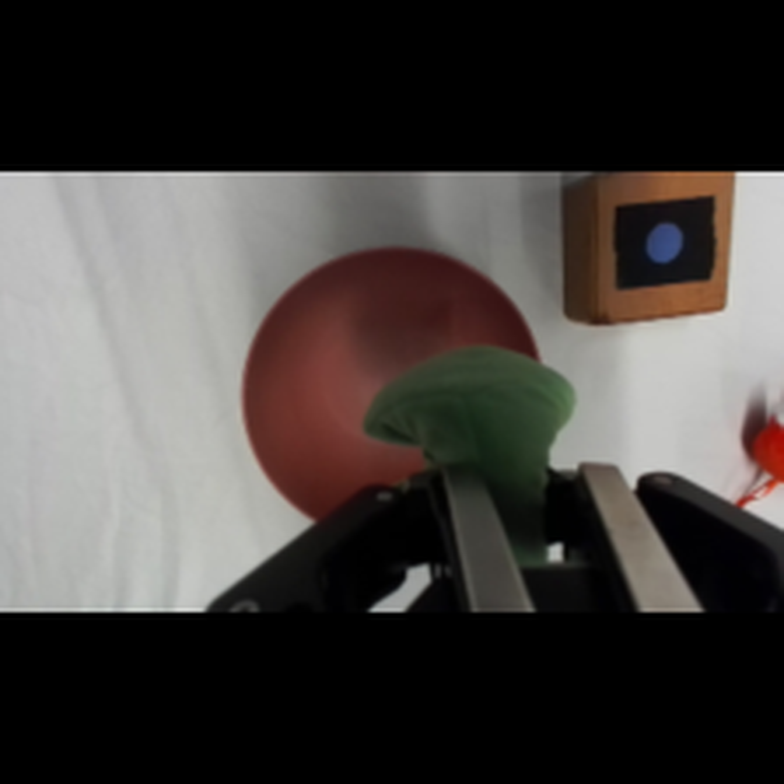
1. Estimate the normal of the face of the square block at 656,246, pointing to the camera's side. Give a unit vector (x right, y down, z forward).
[0.04, 0.23, -0.97]
